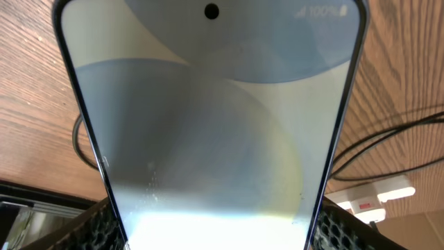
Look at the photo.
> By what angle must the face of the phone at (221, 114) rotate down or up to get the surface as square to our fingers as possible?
Turn it 1 deg up
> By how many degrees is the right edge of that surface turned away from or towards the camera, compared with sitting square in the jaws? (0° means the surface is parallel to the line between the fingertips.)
0 deg
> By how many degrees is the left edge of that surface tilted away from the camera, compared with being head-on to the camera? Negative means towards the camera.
0
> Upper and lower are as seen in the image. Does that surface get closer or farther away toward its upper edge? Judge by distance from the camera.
Closer
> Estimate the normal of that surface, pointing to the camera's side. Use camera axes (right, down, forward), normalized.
x=-0.01, y=0.45, z=-0.89
